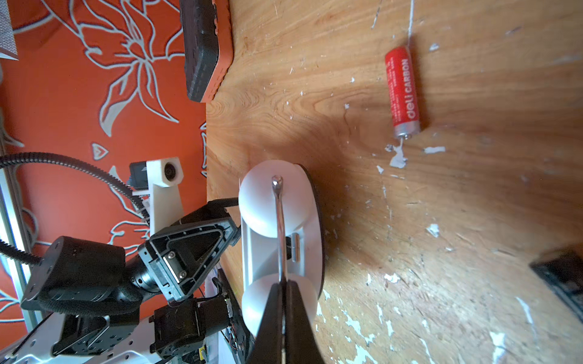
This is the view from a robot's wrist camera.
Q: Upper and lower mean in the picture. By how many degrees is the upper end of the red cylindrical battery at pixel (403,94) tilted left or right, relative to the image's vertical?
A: 7 degrees left
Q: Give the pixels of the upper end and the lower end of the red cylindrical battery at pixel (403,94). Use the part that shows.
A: (397,47) and (408,138)
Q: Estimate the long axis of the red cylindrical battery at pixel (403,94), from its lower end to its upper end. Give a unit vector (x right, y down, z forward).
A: x=-0.11, y=-0.99, z=0.02
